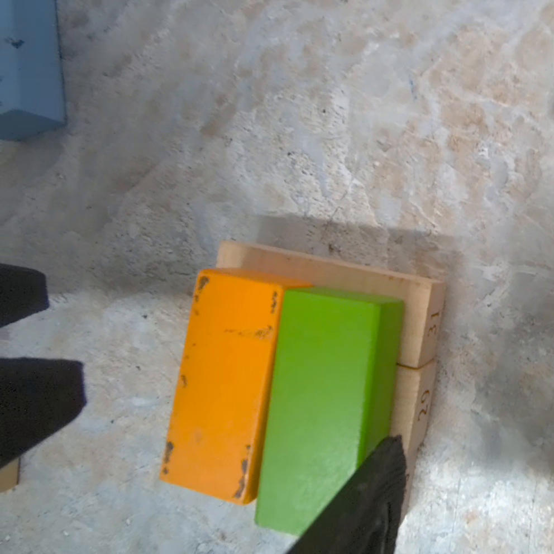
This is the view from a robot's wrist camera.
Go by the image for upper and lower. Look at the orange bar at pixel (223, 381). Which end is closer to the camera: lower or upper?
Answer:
The upper end
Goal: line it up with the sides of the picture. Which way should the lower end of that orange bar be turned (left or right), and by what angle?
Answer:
Turn it right by 8 deg
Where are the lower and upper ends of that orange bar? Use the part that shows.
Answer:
(204, 513) and (239, 269)
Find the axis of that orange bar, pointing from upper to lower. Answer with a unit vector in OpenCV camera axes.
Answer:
x=-0.11, y=0.99, z=0.08
